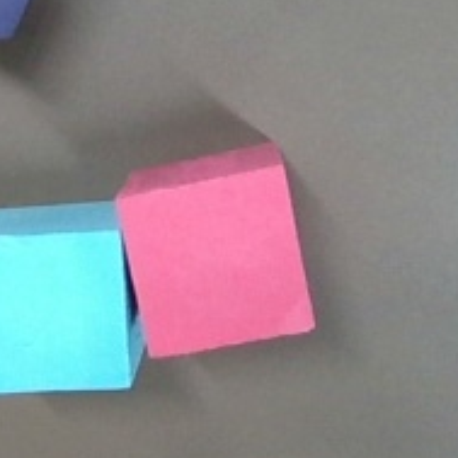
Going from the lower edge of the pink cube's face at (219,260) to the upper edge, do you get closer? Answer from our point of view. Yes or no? yes
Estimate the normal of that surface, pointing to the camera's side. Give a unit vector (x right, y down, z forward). [0.01, 0.21, -0.98]
